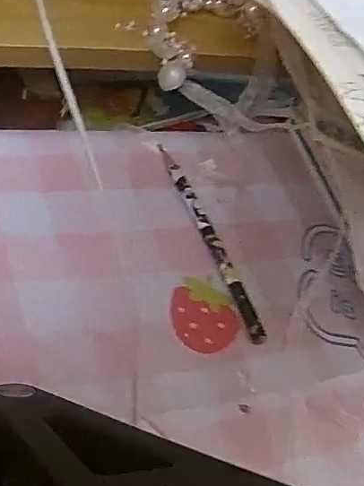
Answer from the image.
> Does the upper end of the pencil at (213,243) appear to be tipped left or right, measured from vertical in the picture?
Left.
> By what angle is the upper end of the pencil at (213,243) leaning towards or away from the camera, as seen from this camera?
29° away.
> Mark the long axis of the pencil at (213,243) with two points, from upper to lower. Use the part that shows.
(159,146) and (260,343)
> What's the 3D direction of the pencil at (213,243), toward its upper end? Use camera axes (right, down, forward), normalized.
[-0.41, -0.77, 0.49]
